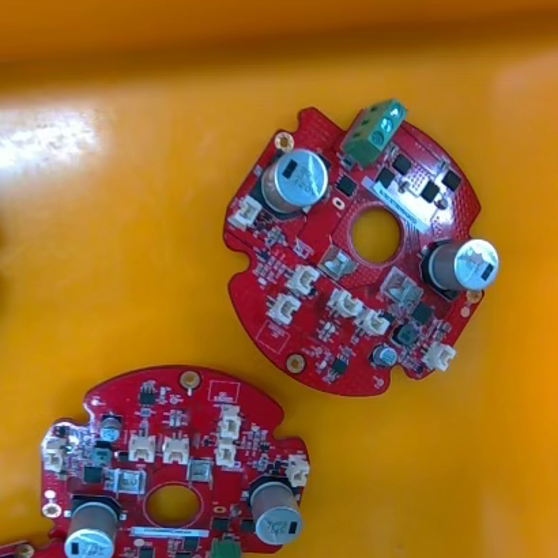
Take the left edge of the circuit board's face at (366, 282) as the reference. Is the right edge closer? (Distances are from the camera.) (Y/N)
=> N
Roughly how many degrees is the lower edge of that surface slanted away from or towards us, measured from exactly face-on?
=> 2° towards us.
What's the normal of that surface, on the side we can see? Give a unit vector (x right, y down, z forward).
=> x=0.31, y=-0.04, z=-0.95
